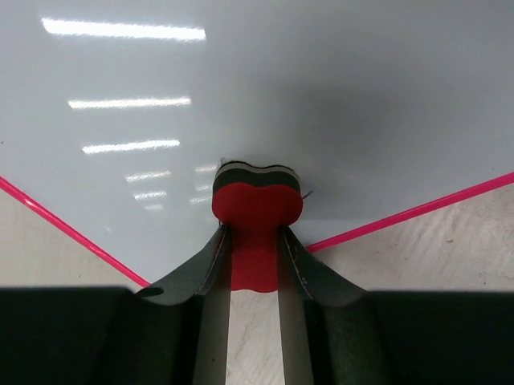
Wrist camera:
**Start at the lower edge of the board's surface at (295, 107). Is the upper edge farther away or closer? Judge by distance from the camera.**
closer

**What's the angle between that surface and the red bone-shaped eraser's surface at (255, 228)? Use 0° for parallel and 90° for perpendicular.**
7°

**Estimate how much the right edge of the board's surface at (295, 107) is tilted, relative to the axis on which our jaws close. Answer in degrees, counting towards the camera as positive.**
-1

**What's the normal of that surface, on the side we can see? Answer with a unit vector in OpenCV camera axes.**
[0.01, 0.56, -0.83]

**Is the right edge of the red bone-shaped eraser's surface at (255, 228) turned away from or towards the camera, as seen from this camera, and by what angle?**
away from the camera by 3°

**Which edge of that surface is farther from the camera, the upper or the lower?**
the lower edge

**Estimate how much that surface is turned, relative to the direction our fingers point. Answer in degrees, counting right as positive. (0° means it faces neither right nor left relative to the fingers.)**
4

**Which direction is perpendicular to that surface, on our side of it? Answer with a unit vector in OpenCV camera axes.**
[0.05, 0.47, -0.88]

